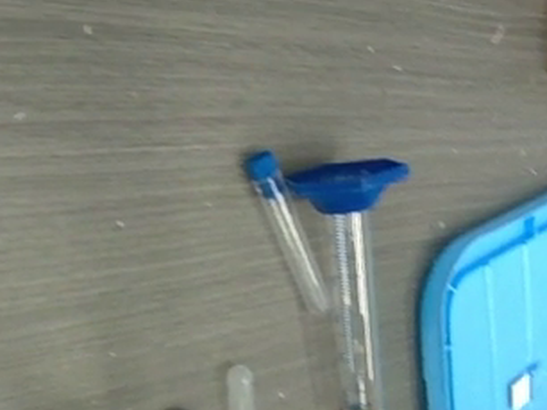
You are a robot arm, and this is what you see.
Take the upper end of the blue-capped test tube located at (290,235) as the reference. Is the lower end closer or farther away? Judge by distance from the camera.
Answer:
farther away
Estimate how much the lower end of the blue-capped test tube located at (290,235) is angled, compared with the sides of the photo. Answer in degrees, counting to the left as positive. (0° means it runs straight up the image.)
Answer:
-23
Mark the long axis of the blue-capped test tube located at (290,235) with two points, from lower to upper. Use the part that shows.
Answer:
(323,313) and (256,153)
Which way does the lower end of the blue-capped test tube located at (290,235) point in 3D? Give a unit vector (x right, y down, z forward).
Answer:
x=0.37, y=0.83, z=0.41
